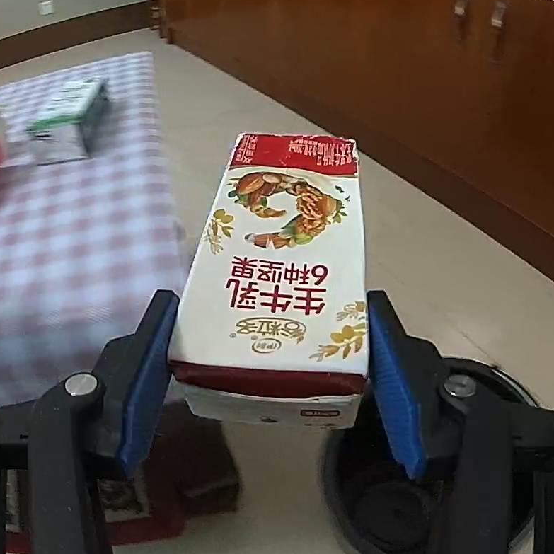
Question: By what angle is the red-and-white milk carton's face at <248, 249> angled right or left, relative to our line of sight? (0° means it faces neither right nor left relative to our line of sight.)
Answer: 5° left

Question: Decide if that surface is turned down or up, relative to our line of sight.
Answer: up

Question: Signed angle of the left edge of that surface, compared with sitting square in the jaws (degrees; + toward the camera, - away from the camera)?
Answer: -2

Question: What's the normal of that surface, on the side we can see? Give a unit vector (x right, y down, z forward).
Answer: x=-0.02, y=-0.65, z=-0.76

